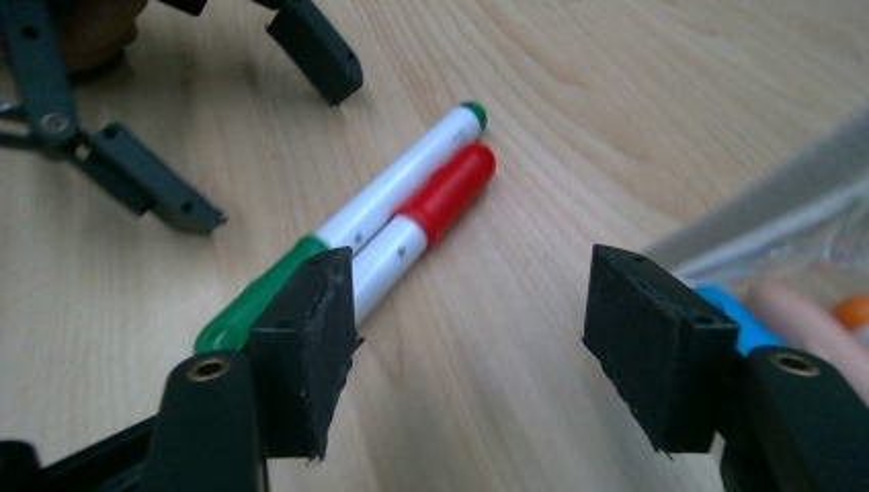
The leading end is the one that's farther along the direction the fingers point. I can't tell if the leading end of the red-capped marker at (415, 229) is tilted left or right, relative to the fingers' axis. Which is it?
right

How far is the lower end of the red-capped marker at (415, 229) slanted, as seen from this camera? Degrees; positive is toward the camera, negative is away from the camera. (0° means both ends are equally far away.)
30

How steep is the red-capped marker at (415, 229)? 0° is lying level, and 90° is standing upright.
0 degrees

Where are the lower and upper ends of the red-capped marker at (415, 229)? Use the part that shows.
(341, 308) and (489, 151)

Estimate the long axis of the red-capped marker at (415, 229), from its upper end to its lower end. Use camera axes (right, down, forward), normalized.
(-0.58, 0.66, -0.47)

